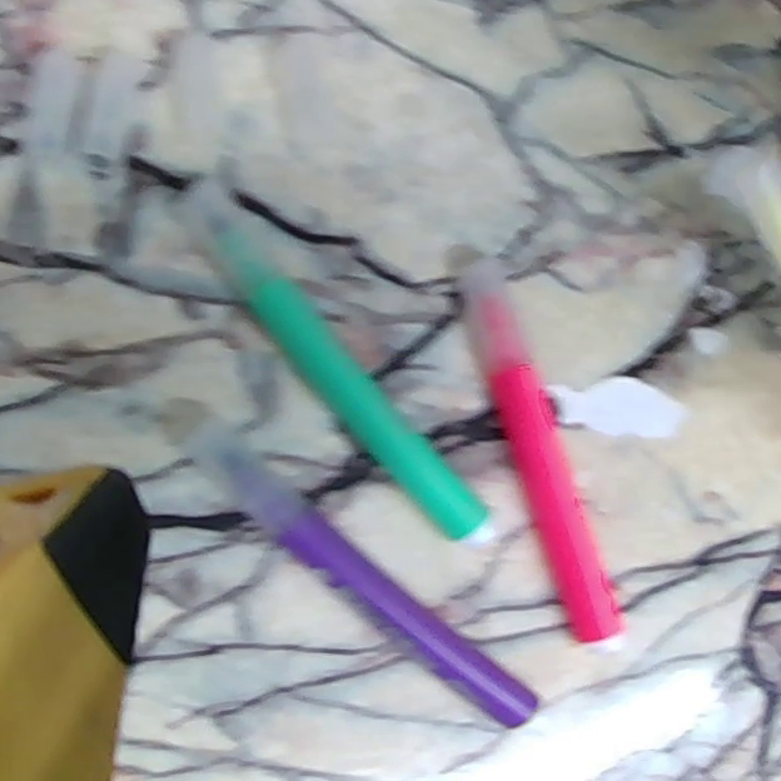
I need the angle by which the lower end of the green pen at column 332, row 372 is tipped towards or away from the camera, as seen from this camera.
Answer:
Towards by 3 deg.
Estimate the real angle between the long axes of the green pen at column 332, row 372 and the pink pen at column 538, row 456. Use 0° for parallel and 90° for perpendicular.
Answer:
26 deg.
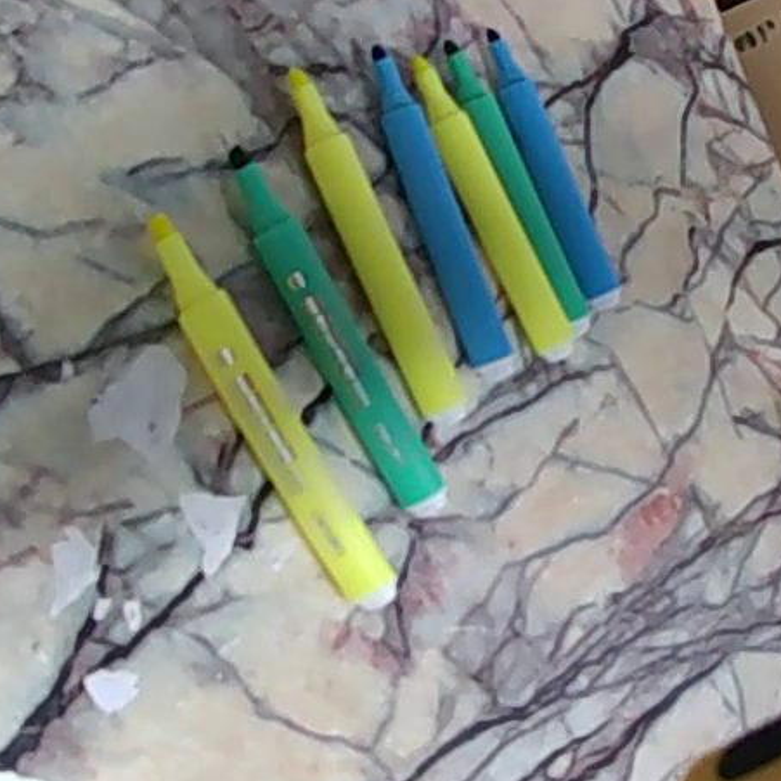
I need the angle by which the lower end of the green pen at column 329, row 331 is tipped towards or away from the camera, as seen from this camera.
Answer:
Away by 7 deg.
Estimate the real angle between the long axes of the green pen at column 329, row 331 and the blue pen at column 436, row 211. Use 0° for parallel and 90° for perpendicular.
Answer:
12 deg.
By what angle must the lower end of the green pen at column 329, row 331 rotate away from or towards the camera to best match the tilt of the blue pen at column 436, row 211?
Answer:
Turn it towards the camera by 9 deg.
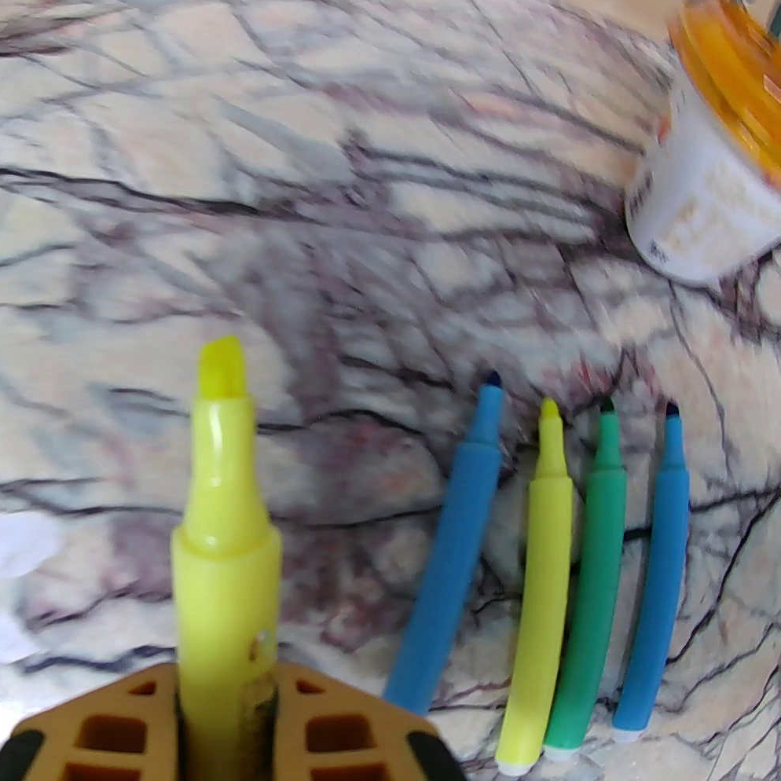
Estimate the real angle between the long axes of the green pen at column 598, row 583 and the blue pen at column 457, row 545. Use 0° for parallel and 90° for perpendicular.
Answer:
8 deg.
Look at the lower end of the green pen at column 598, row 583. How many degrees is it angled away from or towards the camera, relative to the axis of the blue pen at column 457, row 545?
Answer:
Away by 2 deg.
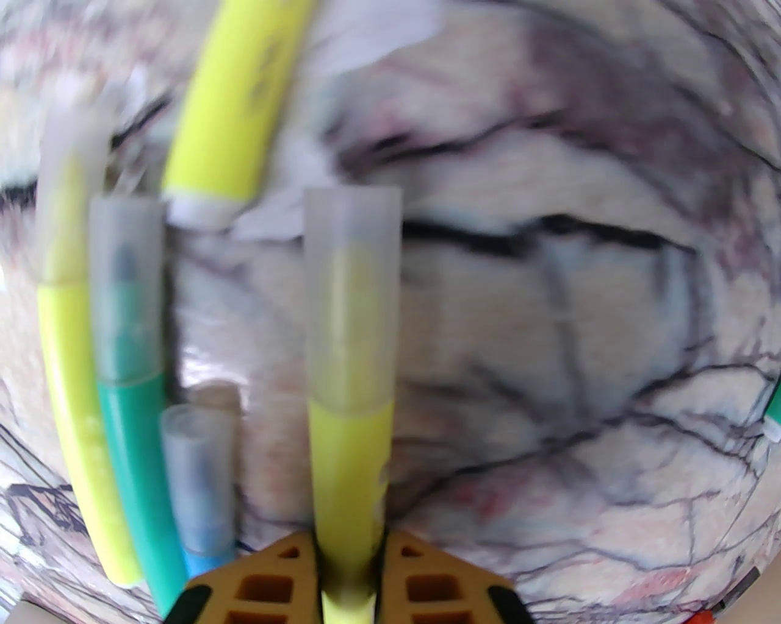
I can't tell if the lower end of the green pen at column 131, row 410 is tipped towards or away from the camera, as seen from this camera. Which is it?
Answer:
Away.
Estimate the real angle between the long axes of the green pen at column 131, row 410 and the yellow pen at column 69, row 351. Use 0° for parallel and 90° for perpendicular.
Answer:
1 deg.
